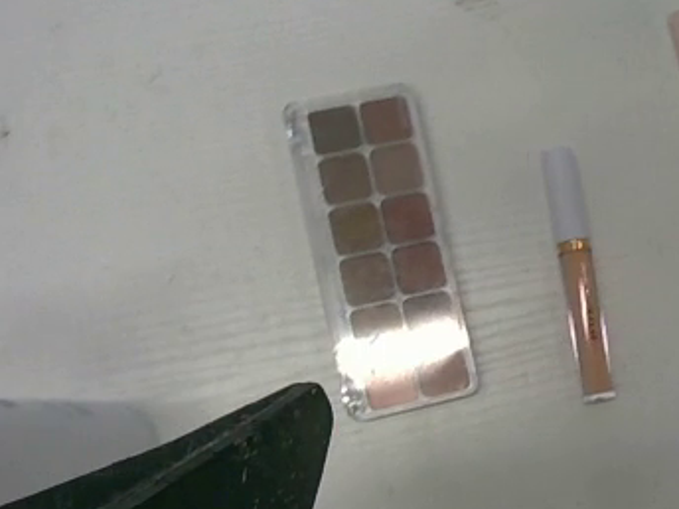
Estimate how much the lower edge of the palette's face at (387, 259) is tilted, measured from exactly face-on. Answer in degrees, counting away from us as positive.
-10
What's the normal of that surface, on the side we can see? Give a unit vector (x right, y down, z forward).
x=-0.19, y=-0.18, z=-0.97
